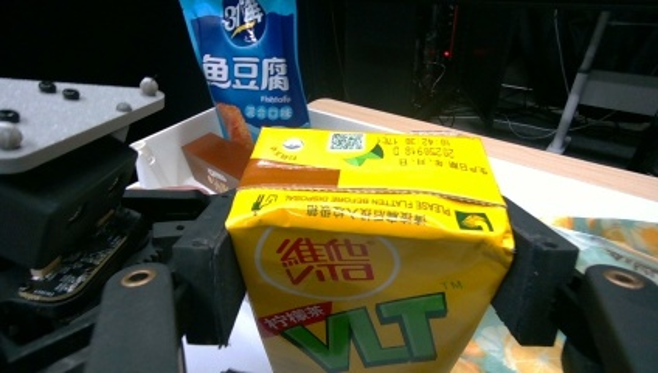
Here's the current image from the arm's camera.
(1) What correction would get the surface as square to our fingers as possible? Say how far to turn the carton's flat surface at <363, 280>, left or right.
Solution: Turn it right by 3°
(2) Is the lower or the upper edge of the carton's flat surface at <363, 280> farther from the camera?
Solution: Lower
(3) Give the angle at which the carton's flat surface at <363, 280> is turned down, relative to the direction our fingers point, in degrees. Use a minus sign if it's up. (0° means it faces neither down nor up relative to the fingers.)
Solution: 22
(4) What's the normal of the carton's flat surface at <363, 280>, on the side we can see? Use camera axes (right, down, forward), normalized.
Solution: [-0.05, 0.65, -0.76]
